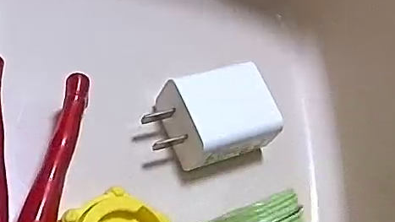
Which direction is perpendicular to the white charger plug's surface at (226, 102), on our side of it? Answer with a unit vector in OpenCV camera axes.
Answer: [0.34, -0.46, -0.82]
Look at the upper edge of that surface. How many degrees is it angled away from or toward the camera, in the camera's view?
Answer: away by 31 degrees
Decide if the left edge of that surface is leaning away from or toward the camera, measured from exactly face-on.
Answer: toward
